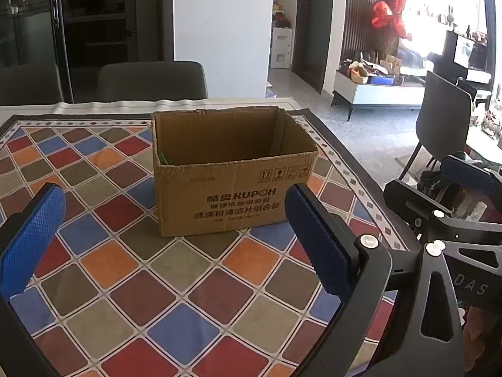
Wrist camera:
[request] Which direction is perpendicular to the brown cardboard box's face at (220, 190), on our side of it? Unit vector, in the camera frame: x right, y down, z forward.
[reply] (0.30, 0.69, -0.66)
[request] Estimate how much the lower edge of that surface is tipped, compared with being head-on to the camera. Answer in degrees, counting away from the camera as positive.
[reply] 46
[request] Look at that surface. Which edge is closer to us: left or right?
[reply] the left edge
